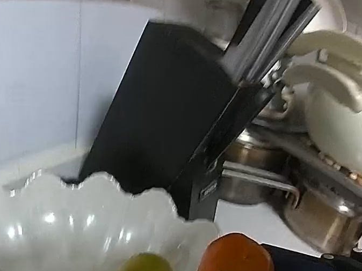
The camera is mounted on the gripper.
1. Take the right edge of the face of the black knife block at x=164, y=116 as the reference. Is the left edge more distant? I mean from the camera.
Yes
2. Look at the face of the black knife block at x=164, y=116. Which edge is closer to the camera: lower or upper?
The upper edge
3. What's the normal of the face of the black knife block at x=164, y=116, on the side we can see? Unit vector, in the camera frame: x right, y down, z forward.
(-0.51, 0.17, -0.85)
